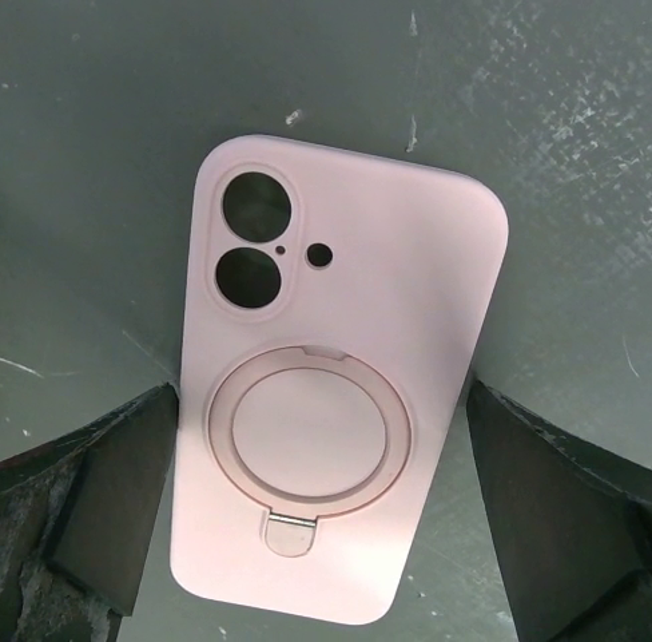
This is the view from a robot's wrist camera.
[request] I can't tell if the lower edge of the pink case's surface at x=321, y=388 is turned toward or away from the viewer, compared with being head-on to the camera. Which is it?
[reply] Away.
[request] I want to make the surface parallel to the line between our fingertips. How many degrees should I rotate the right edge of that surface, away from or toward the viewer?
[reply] Turn it 3° away from the viewer.
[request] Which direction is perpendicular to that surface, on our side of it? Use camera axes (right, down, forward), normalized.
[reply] (-0.07, 0.38, -0.92)
